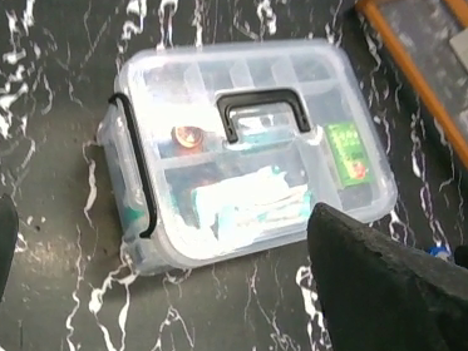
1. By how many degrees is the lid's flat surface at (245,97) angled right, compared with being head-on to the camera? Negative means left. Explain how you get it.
Normal (right, down, forward): (0.45, -0.25, -0.86)
Result: 30
